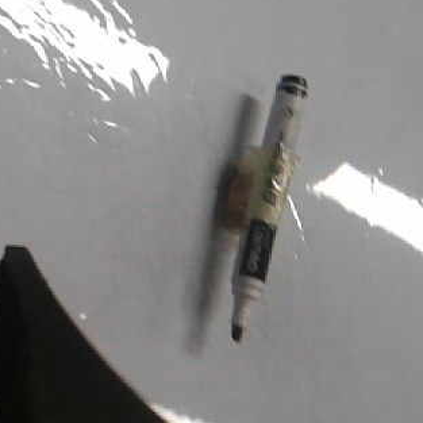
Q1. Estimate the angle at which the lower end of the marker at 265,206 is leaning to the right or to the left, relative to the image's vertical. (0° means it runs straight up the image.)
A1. 13° left.

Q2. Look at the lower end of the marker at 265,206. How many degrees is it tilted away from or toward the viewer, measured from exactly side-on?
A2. 12° toward.

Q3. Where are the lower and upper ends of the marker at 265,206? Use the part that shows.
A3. 235,341 and 295,75

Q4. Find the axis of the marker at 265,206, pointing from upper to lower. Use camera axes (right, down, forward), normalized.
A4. (-0.25, 0.95, -0.17)

